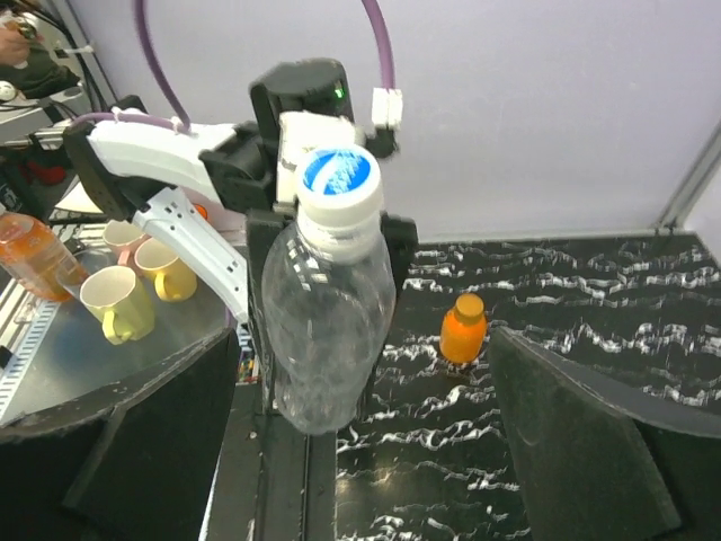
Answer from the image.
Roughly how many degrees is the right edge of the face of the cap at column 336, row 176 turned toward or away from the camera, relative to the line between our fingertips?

toward the camera by 1 degree

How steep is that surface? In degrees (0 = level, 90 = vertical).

11 degrees

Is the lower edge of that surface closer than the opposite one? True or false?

true

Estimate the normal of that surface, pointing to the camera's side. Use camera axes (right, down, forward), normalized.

x=-0.04, y=-0.49, z=-0.87

